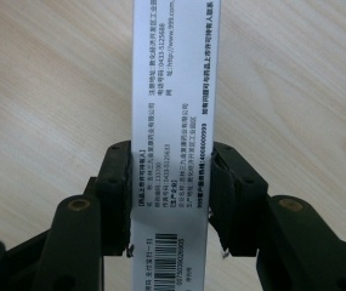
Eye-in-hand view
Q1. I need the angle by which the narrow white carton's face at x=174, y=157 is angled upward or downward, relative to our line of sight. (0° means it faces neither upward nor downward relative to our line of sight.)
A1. 11° down

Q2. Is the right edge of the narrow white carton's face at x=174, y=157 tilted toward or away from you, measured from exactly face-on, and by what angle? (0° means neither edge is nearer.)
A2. 5° away

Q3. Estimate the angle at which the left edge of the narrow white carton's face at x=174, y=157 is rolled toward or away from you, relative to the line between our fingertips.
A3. 1° away

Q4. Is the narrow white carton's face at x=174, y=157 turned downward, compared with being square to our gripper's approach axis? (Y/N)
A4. N

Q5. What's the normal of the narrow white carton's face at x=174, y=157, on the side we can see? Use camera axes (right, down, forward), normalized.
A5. (0.08, 0.15, -0.99)

